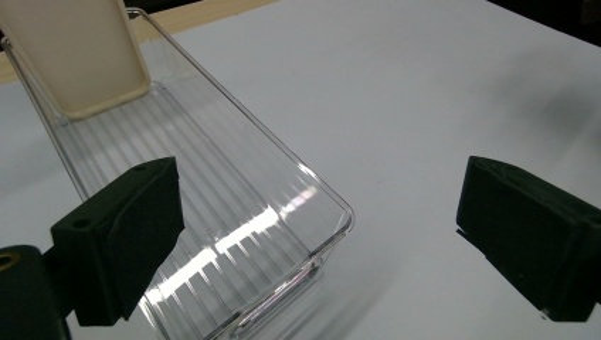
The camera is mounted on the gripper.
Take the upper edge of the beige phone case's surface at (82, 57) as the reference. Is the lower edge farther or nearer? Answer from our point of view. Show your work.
Normal (right, down, forward): (0.67, 0.56, -0.49)
Result: farther
